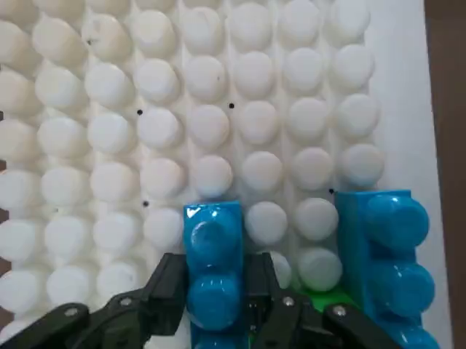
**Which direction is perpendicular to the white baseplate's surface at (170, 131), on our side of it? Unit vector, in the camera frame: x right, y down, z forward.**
[-0.01, -0.02, -1.00]

